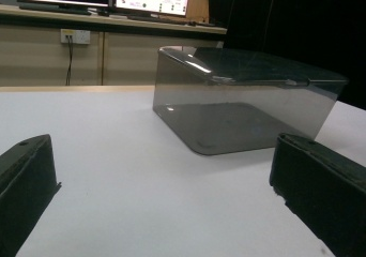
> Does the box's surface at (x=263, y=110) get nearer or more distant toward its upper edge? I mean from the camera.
Nearer.
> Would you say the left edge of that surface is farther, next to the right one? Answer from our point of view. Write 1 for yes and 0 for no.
0
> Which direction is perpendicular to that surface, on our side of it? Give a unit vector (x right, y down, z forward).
(0.46, 0.48, -0.75)
